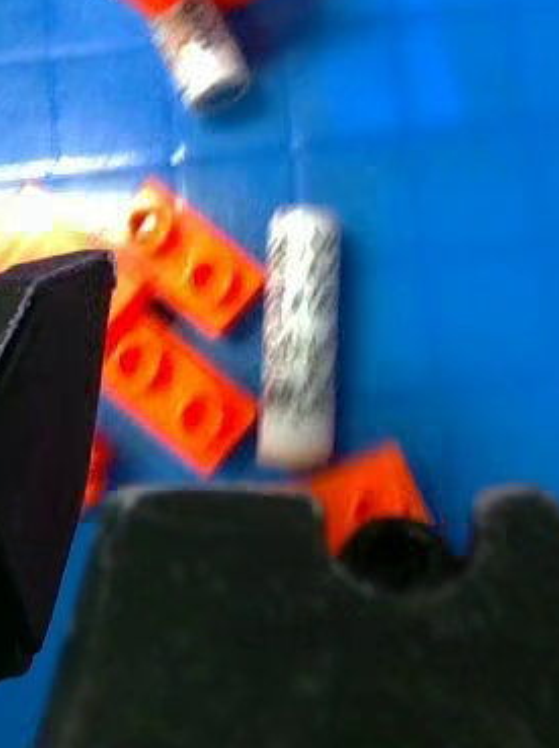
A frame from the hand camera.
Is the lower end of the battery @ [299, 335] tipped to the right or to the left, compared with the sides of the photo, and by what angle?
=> 3° to the left.
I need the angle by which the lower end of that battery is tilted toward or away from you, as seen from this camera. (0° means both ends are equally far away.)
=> 3° toward me.
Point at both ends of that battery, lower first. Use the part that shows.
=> [292, 469] and [307, 205]
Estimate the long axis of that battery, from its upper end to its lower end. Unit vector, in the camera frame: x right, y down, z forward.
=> x=-0.06, y=1.00, z=0.00
